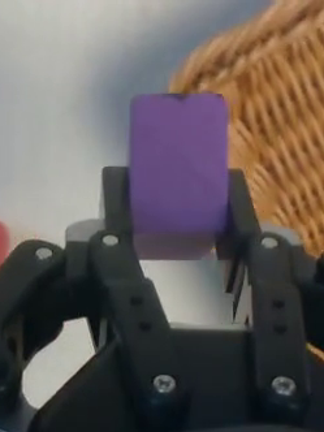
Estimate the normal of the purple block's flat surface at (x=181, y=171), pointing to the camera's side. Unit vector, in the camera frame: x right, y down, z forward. [0.11, -0.22, -0.97]
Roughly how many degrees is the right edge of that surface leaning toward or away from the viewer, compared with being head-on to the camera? away from the viewer by 8°
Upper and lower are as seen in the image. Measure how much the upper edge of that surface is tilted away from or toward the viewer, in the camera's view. away from the viewer by 16°
